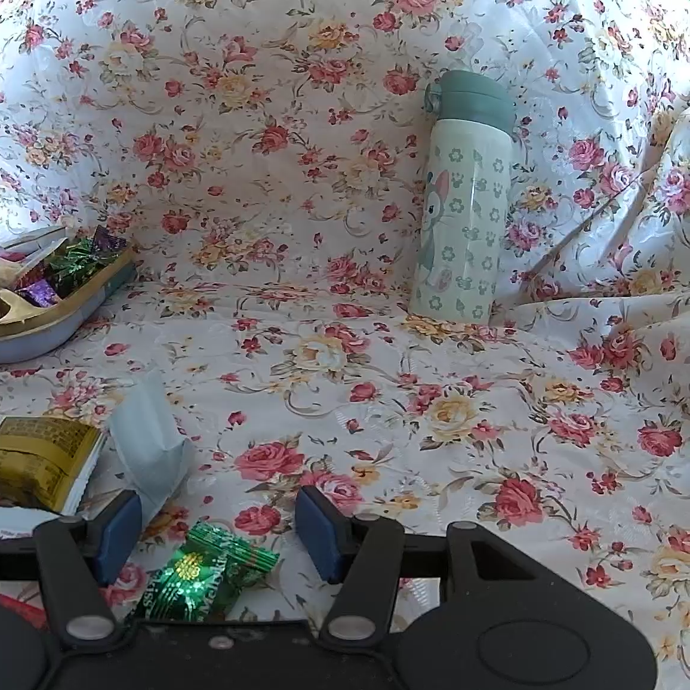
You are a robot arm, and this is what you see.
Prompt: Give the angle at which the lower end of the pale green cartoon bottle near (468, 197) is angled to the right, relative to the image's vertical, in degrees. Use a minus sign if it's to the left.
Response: -4

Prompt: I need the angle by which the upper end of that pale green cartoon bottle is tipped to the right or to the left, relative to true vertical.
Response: 1° to the right

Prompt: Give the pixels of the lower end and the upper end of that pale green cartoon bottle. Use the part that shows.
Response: (451, 324) and (471, 70)

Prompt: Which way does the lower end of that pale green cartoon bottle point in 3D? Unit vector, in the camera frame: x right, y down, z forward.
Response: (-0.14, 0.95, 0.26)

